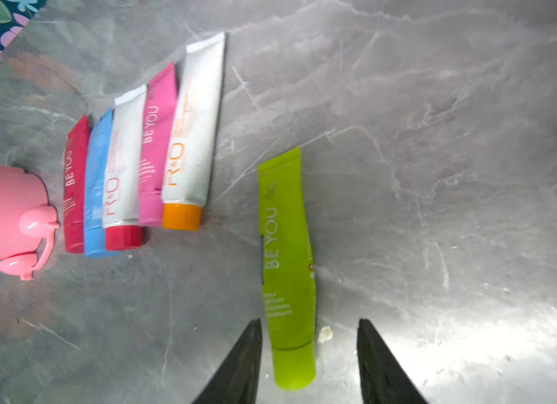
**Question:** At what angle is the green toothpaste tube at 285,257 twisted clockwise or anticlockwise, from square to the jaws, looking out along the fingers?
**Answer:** Anticlockwise by 8 degrees.

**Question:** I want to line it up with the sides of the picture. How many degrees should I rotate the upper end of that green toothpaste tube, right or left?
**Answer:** Turn it right by 4 degrees.

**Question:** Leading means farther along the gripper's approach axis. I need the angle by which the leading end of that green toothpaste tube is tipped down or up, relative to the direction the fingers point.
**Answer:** Up by 52 degrees.

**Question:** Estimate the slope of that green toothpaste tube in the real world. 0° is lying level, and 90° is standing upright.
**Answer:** 4 degrees.

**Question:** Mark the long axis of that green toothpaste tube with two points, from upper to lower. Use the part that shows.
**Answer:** 277,148 and 295,389

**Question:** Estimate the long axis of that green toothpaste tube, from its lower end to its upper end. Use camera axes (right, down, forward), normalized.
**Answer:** x=-0.08, y=-0.97, z=0.22

